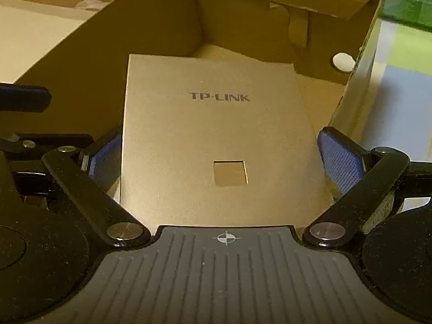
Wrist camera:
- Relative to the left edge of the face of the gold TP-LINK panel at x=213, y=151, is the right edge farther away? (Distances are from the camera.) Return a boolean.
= True
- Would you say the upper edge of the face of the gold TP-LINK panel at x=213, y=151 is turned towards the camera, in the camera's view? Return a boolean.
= False
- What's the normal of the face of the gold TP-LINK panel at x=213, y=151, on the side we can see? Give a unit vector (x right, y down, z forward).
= [0.17, -0.30, -0.94]
